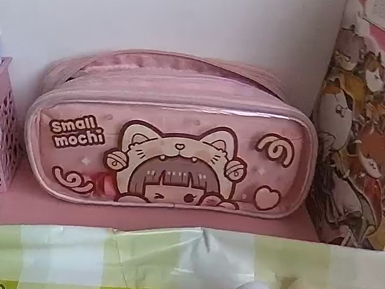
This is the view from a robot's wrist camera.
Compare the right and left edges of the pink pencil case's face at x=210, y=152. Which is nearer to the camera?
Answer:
left
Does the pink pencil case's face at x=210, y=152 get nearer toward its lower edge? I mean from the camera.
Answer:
no
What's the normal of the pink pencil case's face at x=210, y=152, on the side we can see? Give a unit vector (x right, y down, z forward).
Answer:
[0.19, 0.45, -0.87]
